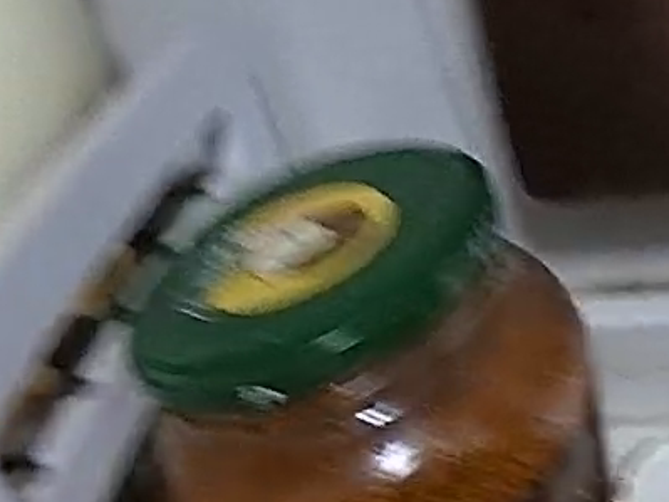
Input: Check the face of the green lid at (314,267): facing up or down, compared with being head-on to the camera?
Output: Up
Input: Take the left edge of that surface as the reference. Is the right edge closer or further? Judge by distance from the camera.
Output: Closer
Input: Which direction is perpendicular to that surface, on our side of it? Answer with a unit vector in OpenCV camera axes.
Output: x=-0.35, y=-0.81, z=-0.47
